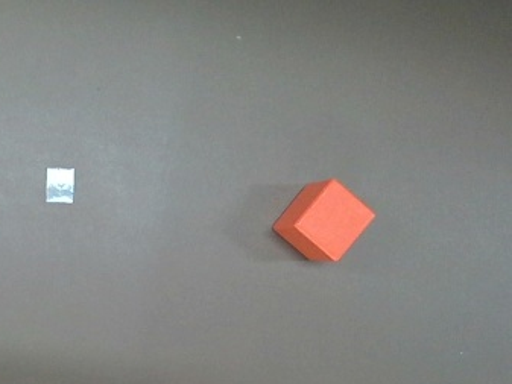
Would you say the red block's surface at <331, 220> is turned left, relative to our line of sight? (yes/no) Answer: no
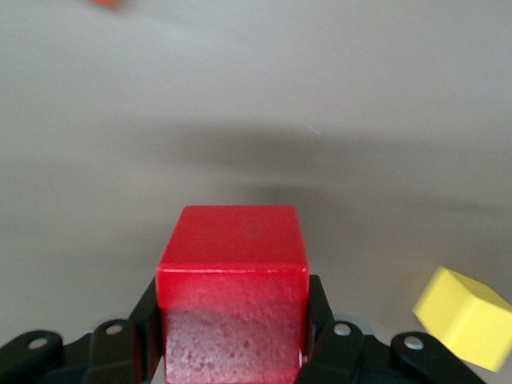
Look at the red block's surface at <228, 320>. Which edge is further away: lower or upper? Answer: lower
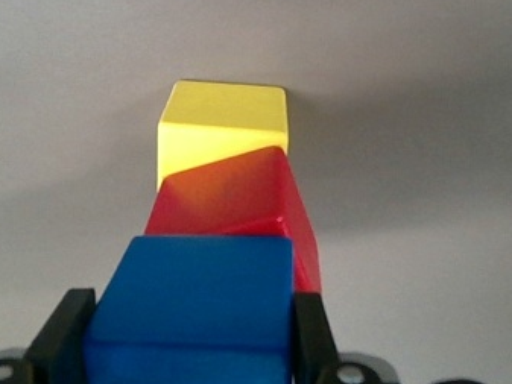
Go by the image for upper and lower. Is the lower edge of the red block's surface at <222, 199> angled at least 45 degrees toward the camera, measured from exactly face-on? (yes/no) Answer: yes
